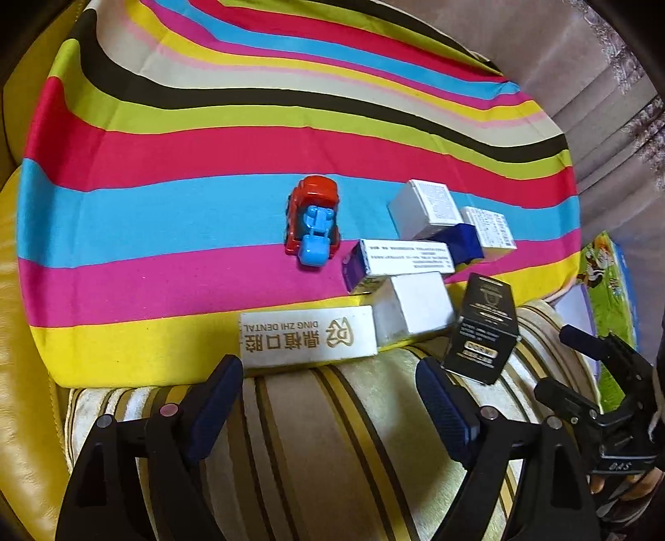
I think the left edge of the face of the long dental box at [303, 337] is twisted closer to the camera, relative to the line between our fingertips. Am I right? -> Yes.
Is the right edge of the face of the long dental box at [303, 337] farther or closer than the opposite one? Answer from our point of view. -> Farther.
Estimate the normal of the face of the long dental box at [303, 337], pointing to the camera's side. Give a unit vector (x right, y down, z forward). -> [0.29, -0.34, -0.89]
